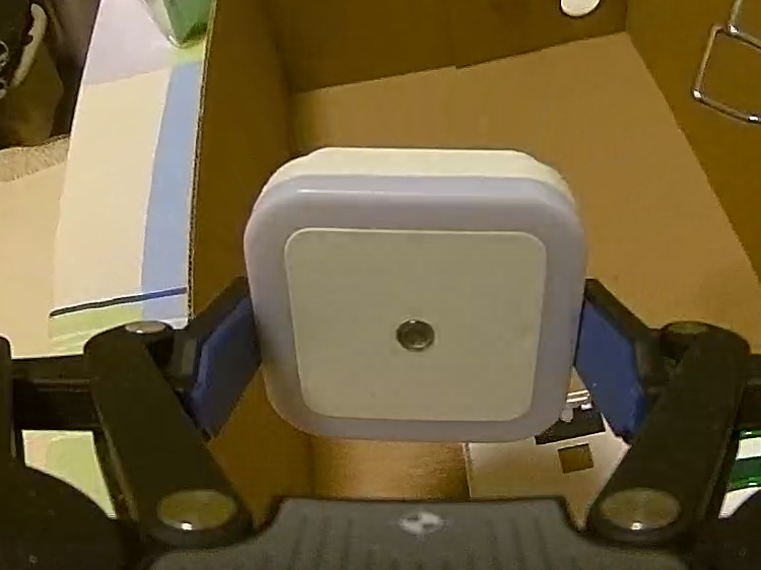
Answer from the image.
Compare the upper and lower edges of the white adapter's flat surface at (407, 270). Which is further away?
lower
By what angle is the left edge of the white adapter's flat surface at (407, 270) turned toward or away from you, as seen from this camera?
5 degrees away
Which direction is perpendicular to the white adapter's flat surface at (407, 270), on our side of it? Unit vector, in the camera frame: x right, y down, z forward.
(-0.11, 0.51, -0.85)
